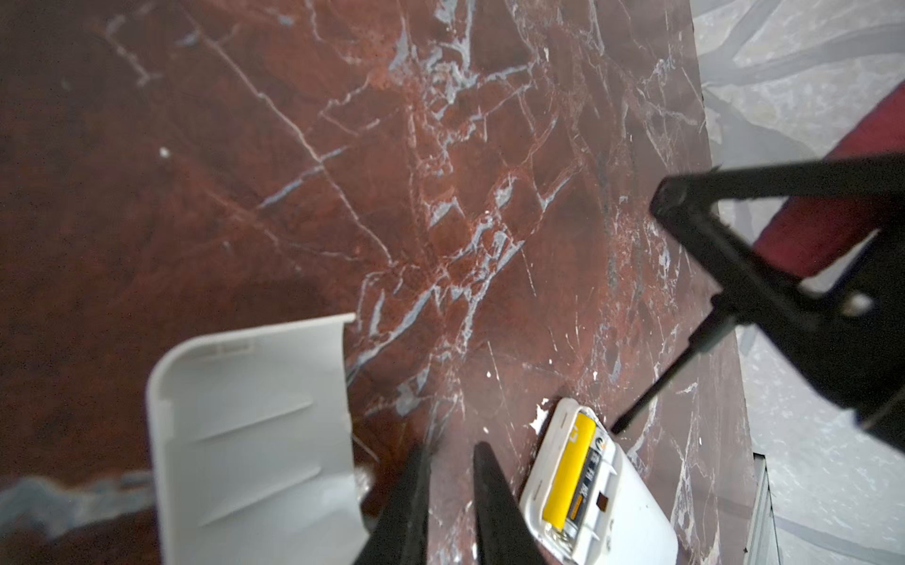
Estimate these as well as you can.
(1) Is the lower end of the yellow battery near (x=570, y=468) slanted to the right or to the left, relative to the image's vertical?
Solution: left
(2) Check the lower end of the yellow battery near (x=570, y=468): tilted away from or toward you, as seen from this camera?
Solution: toward
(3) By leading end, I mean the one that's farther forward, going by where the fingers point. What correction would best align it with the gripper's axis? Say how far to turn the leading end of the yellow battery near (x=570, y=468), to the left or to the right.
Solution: turn it 36 degrees left
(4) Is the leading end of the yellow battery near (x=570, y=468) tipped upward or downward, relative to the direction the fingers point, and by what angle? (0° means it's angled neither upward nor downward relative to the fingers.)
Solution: 23 degrees up
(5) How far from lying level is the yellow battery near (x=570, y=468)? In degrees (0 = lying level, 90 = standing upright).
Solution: 2 degrees
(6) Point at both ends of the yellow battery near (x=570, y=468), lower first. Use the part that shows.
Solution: (x=551, y=525) and (x=587, y=416)
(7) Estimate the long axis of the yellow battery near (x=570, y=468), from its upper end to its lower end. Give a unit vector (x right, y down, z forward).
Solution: (-0.54, 0.64, -0.55)
